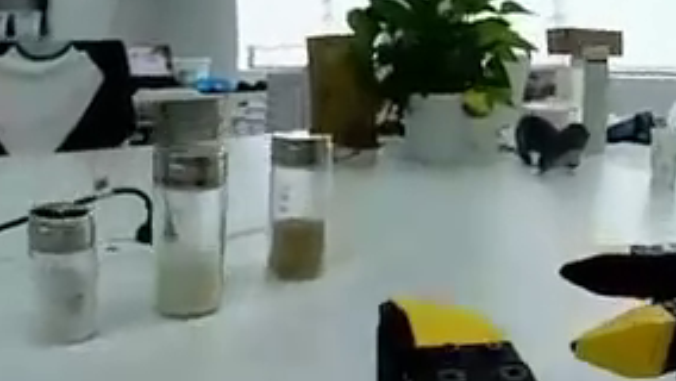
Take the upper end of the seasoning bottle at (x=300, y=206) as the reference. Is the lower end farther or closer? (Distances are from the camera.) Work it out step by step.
Ends: lower (x=294, y=280); upper (x=304, y=132)
Axis, upper to lower (right, down, forward): [-0.05, 0.97, 0.24]
Result: farther
